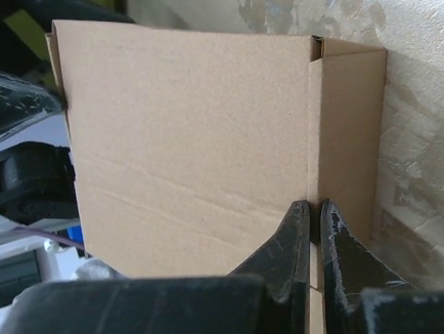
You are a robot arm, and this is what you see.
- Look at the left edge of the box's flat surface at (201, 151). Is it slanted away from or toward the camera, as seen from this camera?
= away
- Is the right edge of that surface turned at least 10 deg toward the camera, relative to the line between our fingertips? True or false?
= true
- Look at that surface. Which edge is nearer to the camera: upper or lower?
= upper
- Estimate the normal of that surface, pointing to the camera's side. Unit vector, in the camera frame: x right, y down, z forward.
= [-0.74, 0.24, -0.63]
